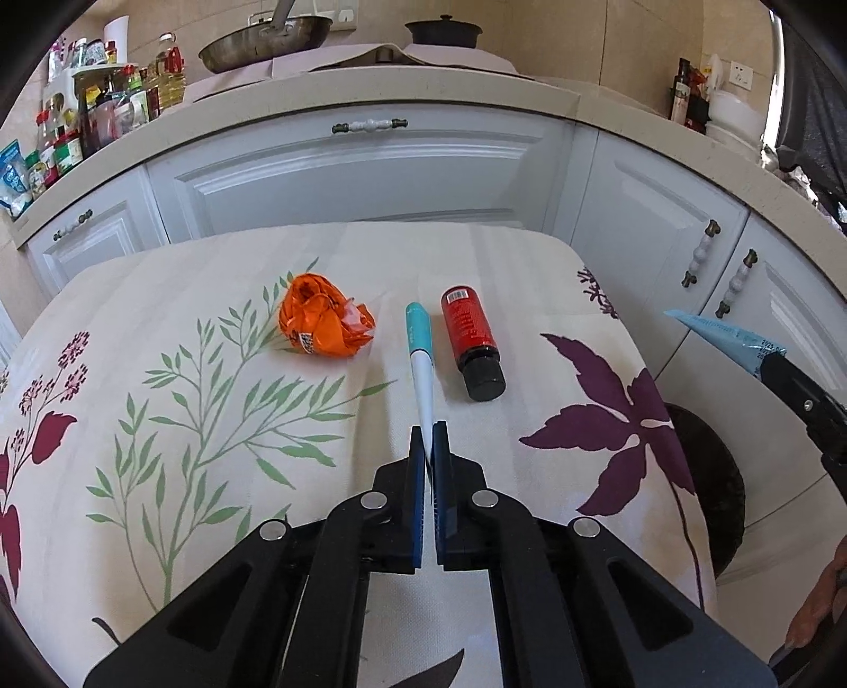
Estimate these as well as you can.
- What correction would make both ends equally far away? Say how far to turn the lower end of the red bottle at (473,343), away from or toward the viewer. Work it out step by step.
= Ends: lower (490,400); upper (454,287)
Axis, upper to lower (right, down, forward): x=0.17, y=0.78, z=-0.61
Result: Turn it away from the viewer by 37°.
